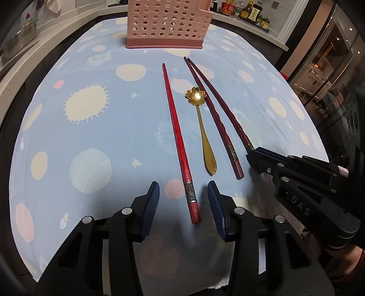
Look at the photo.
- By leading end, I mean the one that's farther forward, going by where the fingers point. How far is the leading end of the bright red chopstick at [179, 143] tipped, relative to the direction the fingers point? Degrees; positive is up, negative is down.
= 50
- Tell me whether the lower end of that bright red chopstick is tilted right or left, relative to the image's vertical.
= right
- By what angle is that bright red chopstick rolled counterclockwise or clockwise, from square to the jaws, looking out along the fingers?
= counterclockwise by 15 degrees
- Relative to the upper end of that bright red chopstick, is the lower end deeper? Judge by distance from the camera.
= no
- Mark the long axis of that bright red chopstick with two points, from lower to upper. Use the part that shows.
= [197, 223] and [163, 63]
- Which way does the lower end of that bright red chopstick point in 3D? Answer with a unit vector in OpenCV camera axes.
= [0.19, 0.89, -0.41]
